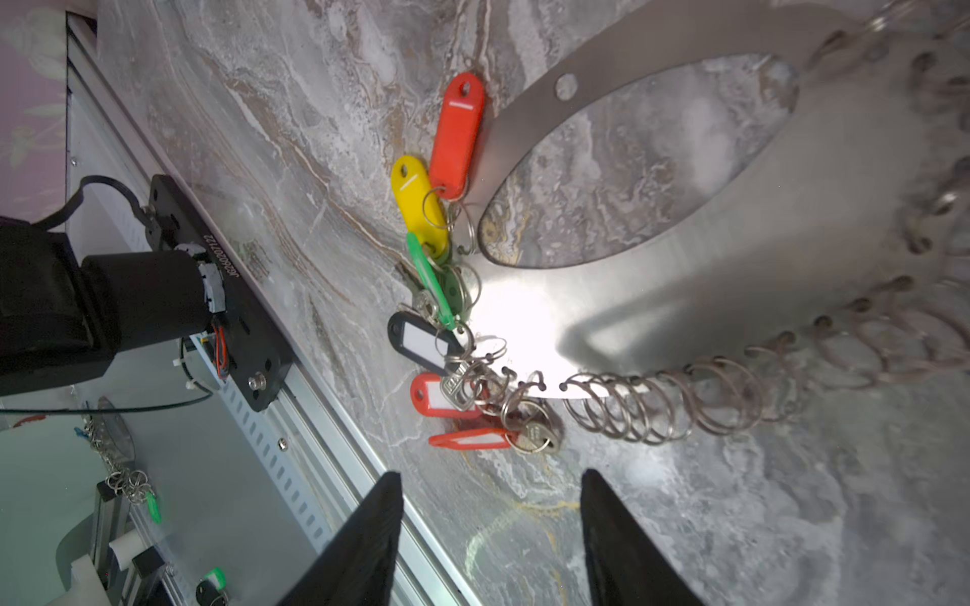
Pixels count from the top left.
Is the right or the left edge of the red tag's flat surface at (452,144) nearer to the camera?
right

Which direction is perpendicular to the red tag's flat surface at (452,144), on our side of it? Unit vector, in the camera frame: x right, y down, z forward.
(-0.50, 0.18, -0.85)

